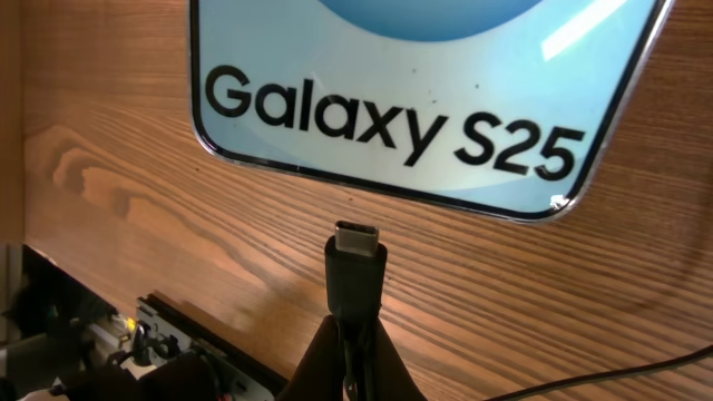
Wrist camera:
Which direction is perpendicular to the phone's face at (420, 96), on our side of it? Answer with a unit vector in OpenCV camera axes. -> (-0.13, 0.34, -0.93)
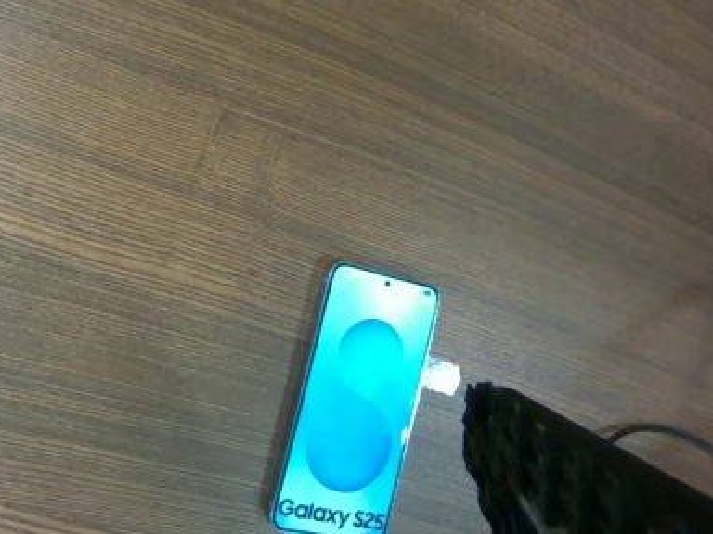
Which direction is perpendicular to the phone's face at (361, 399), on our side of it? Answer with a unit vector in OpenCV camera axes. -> (0.46, 0.08, -0.88)
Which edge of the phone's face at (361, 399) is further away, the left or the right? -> Right
